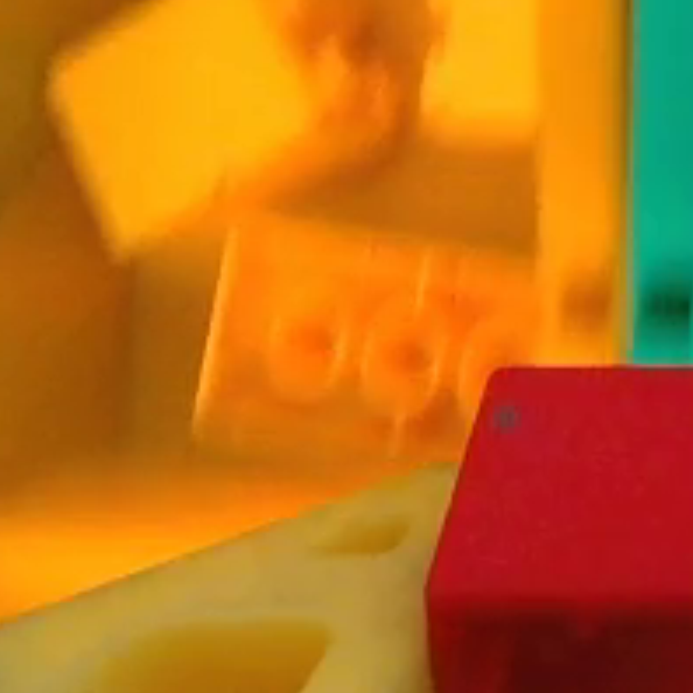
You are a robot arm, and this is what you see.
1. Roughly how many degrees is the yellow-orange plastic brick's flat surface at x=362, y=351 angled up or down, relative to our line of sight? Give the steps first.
Normal (right, down, forward): x=-0.40, y=0.07, z=-0.91
Result: 4° down
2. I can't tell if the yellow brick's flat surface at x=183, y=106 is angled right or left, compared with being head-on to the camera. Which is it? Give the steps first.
Normal (right, down, forward): x=-0.42, y=0.05, z=-0.91
Result: left
